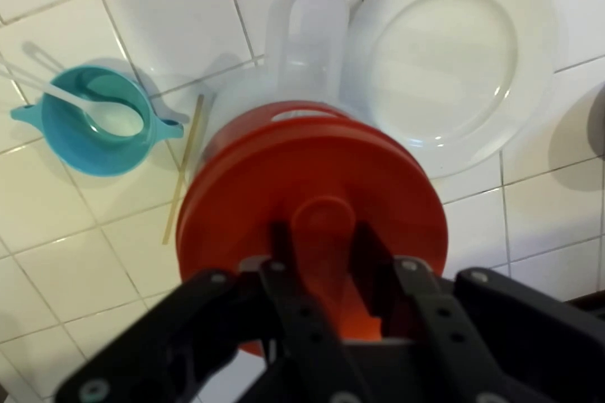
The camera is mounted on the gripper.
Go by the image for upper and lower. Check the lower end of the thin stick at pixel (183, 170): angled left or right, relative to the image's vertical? left
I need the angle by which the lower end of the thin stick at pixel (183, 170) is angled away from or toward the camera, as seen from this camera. away by 23 degrees
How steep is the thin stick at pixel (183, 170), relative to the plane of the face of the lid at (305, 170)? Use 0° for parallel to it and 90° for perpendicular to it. 5 degrees
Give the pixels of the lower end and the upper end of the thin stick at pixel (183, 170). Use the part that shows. (164, 244) and (202, 94)
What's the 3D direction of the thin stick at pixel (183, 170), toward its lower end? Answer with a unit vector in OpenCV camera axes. x=-0.34, y=0.86, z=0.37
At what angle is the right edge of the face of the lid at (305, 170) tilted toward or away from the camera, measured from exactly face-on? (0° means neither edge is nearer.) away by 13 degrees
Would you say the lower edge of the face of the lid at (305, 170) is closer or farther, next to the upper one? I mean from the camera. farther
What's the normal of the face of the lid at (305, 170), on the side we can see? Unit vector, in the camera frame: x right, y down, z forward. x=0.20, y=0.36, z=-0.91
